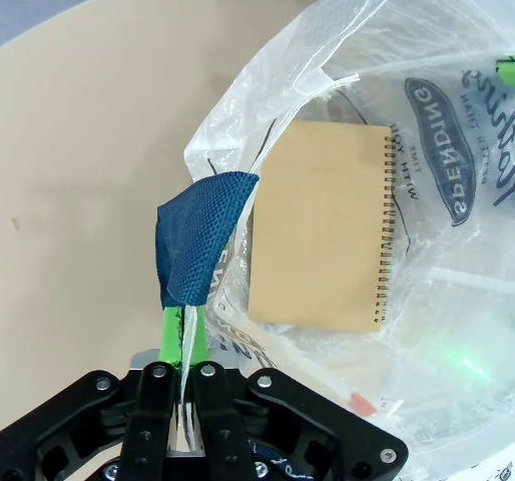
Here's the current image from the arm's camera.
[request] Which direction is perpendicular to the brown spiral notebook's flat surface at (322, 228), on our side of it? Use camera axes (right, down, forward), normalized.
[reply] x=0.09, y=0.06, z=-0.99
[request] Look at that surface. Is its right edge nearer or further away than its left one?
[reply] Further away.
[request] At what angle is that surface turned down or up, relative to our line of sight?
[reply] 2° down.
